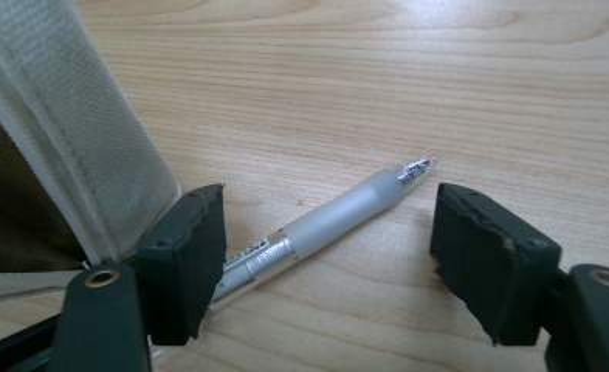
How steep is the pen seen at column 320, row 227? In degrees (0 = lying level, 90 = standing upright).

0 degrees

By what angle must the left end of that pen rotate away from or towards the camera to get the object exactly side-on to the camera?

turn it away from the camera by 6 degrees

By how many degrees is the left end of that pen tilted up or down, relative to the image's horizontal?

down by 31 degrees

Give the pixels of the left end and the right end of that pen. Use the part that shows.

column 203, row 296 and column 435, row 157

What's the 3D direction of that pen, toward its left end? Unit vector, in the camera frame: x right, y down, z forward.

x=-0.86, y=0.50, z=-0.11

